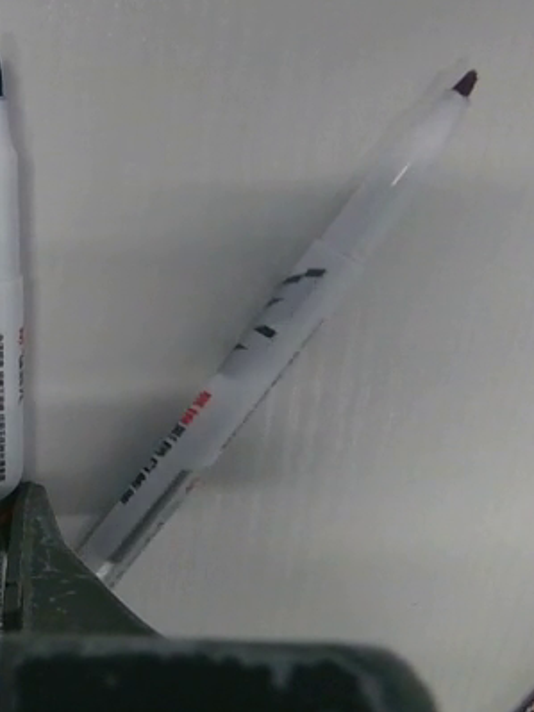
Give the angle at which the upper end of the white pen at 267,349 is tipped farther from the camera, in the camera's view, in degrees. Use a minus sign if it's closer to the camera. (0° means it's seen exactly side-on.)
-8
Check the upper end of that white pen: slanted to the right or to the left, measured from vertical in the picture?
To the right.
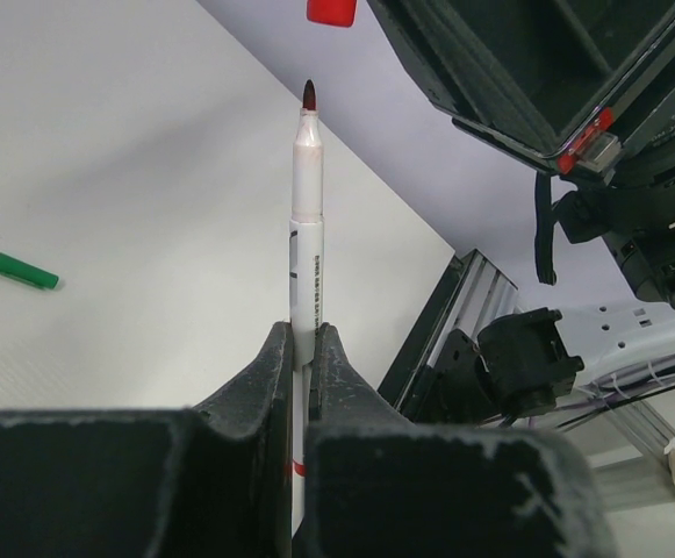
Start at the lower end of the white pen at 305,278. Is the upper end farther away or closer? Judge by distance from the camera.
Closer.
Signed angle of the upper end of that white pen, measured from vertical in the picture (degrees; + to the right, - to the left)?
2
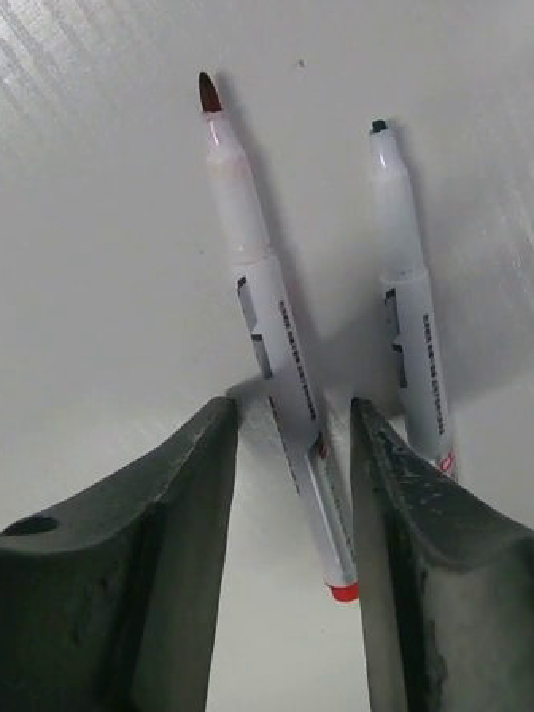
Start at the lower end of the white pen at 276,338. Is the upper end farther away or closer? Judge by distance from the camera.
Closer.
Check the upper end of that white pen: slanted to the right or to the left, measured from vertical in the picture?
To the left.
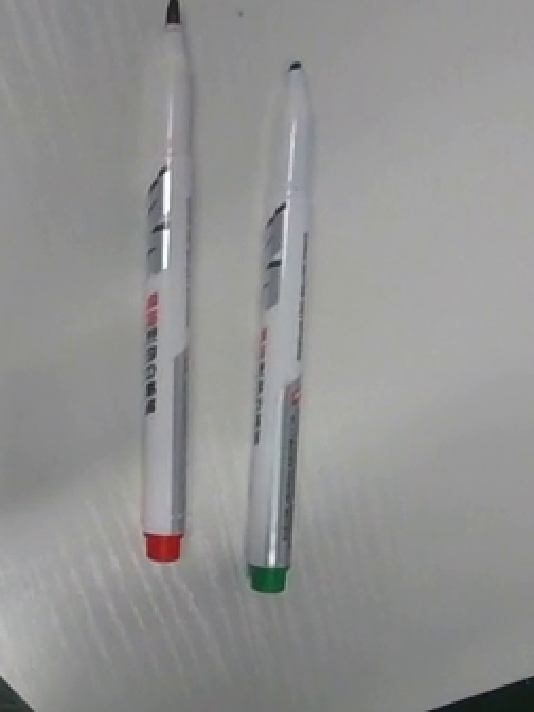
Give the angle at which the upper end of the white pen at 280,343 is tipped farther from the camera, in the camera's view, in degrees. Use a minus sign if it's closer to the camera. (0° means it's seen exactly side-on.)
2
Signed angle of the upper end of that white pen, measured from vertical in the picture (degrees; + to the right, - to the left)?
3
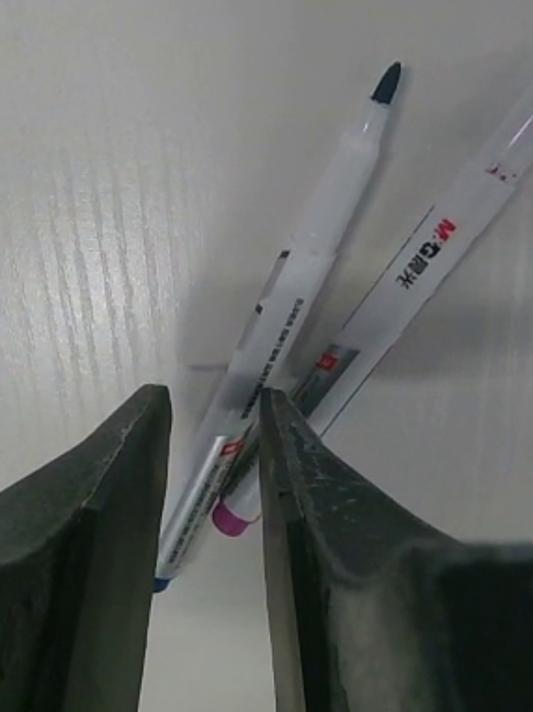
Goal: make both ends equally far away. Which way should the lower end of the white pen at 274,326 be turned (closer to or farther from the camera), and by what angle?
Turn it 26° closer to the camera.
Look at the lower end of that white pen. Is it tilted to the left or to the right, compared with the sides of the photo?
To the left.
